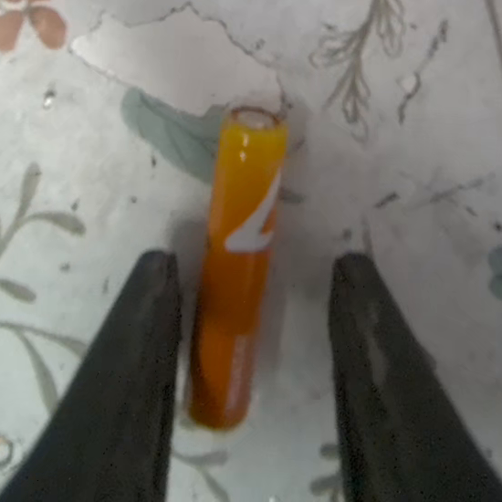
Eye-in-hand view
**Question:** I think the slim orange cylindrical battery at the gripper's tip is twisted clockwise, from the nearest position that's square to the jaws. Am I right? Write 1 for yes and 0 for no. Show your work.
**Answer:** Ends: upper (260, 109); lower (212, 428)
Axis, lower to upper (right, down, forward): x=0.15, y=-0.86, z=-0.49
Fingers: x=-0.01, y=-0.79, z=0.61
Result: 1

